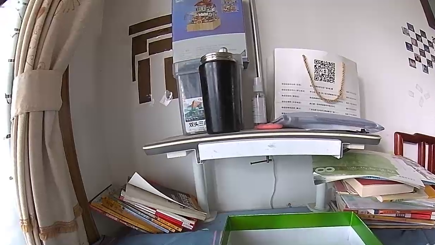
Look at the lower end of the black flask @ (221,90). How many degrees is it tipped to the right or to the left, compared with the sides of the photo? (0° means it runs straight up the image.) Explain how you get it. Ends: lower (223,133); upper (220,48)
Result: Right by 2°.
